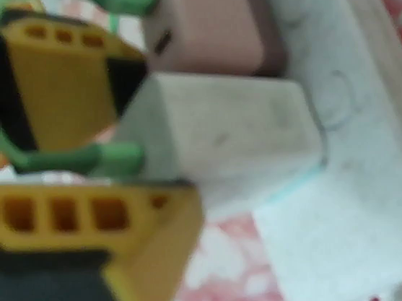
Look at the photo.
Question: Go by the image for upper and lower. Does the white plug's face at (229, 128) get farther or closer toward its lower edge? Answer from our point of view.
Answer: Closer

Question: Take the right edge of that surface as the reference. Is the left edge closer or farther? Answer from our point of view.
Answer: Closer

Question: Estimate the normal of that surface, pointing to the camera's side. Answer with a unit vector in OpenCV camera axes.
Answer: (0.48, -0.37, -0.80)

